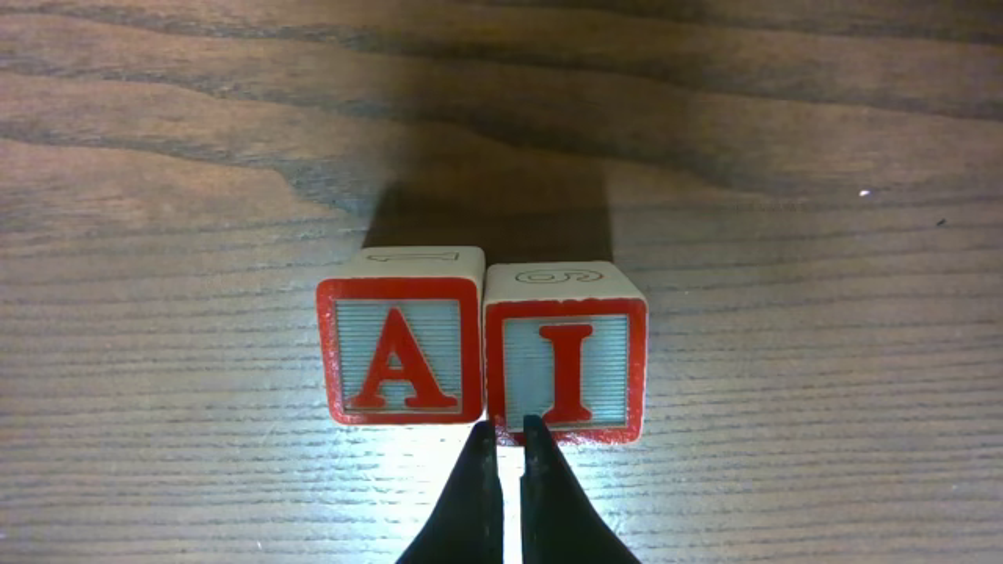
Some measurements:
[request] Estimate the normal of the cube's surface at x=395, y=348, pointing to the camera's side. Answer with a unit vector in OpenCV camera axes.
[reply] (-0.01, 0.26, -0.96)
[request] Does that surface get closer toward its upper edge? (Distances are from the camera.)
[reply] Yes.
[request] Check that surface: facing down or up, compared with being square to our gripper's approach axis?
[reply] Up.
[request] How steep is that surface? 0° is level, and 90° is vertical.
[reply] 2°.
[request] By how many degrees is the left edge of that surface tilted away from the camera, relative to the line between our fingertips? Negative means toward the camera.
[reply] 1
